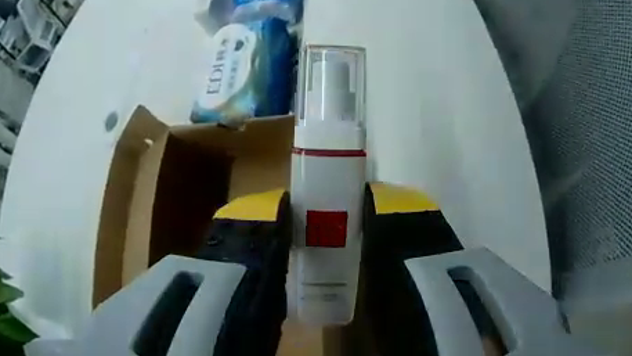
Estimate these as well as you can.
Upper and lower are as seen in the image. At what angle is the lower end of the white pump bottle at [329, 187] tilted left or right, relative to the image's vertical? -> 3 degrees left
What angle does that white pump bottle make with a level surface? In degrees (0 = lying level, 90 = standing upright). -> 22 degrees
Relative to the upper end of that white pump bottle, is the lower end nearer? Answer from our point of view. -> no
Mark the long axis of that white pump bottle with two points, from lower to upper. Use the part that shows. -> [320, 324] and [336, 45]
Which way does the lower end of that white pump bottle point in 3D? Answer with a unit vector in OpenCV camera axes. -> (-0.05, 0.98, 0.17)
